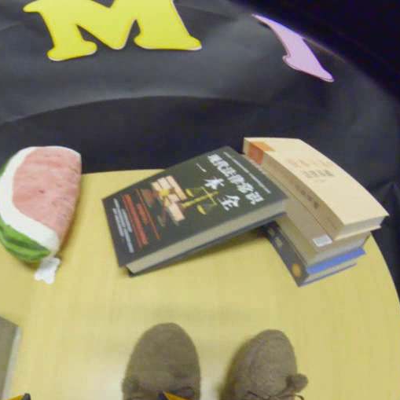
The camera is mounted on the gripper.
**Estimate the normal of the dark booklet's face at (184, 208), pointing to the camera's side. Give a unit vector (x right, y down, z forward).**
x=-0.20, y=-0.66, z=-0.72

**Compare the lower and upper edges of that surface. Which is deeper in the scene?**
upper

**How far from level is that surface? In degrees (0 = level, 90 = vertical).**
19 degrees

